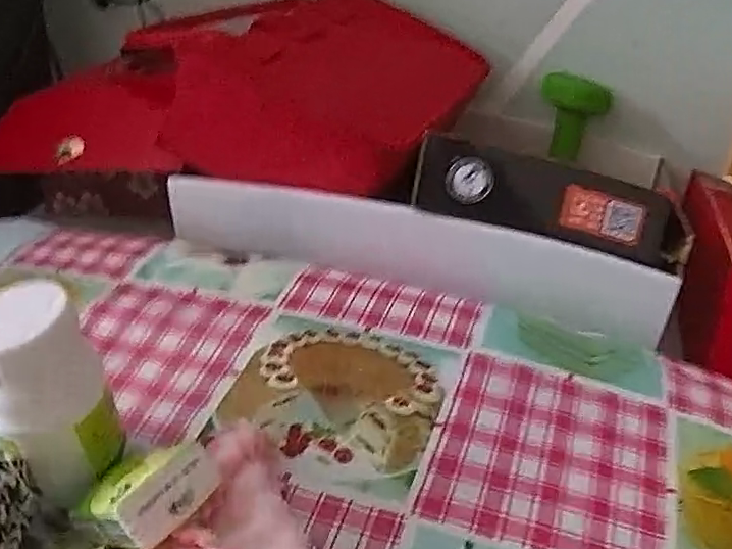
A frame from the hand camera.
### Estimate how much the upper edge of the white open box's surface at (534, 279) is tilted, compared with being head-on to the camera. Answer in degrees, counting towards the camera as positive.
15

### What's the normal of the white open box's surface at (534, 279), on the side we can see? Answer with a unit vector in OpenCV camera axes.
[-0.31, 0.27, -0.91]

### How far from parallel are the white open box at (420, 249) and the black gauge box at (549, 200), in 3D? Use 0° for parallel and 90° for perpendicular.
9°

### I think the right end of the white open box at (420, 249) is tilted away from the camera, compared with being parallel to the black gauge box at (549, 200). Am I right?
no

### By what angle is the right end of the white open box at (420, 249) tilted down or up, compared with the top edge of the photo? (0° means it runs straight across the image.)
13° down

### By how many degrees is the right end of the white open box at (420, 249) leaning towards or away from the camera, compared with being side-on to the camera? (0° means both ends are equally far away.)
15° towards the camera

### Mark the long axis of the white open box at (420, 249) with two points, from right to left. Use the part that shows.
(670, 320) and (164, 208)

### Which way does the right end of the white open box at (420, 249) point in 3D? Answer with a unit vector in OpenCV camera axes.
[0.93, 0.21, -0.29]

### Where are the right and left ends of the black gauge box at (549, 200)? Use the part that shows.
(679, 242) and (416, 168)

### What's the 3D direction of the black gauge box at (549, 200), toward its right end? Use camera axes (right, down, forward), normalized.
[0.97, 0.20, -0.13]

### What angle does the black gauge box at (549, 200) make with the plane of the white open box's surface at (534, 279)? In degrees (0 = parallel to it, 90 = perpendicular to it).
7°

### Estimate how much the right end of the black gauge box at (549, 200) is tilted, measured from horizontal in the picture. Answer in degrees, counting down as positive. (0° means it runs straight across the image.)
16

